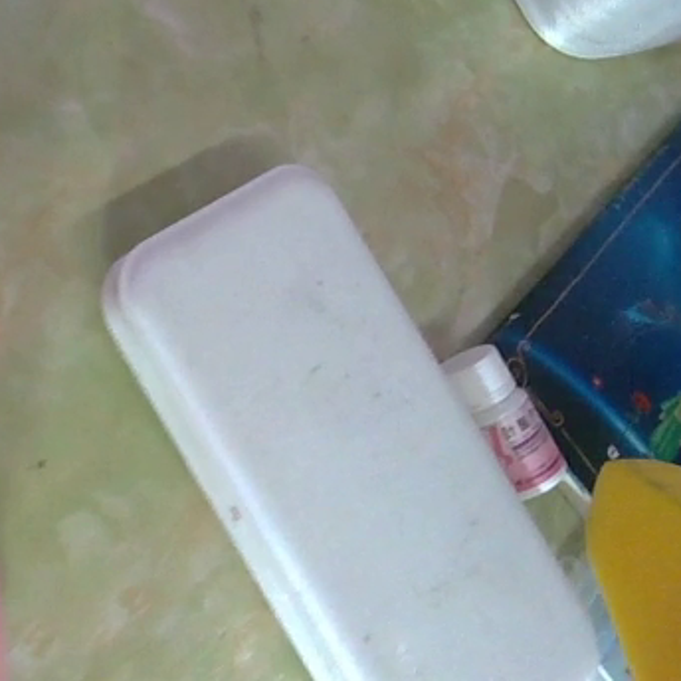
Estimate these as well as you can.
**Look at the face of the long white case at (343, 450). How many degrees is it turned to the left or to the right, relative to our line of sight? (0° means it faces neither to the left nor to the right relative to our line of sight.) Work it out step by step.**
Normal (right, down, forward): (0.50, -0.11, -0.86)
Result: Right by 30 deg.

